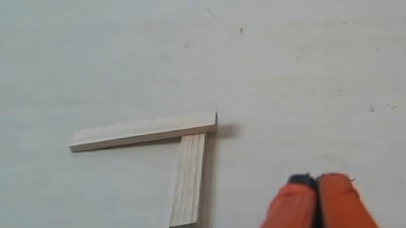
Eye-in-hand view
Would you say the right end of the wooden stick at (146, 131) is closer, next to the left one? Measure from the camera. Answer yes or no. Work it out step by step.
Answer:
Ends: right (217, 120); left (69, 143)
Axis, left to right (right, down, forward): x=0.96, y=-0.15, z=-0.23
Result: yes
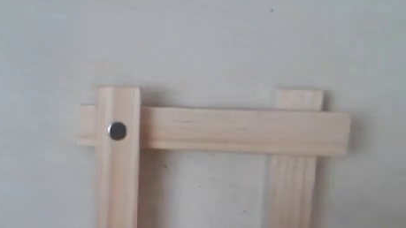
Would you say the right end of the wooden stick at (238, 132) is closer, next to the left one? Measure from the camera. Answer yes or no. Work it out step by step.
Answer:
Ends: right (349, 136); left (141, 128)
Axis, left to right (right, down, forward): x=0.99, y=0.05, z=0.13
Result: no
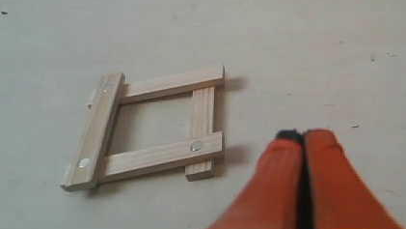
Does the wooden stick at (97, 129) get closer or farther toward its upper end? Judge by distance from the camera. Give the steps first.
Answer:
Ends: upper (114, 71); lower (79, 192)
Axis, lower to upper (right, down, forward): x=0.02, y=-0.69, z=0.72
Result: farther
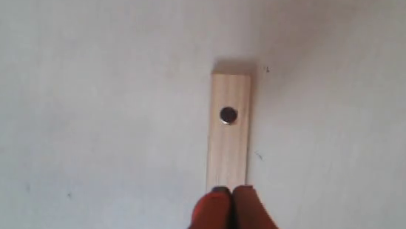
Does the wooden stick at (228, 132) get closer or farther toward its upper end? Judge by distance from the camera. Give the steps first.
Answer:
Ends: upper (231, 73); lower (225, 191)
Axis, lower to upper (right, down, forward): x=0.04, y=-0.99, z=-0.15
Result: closer
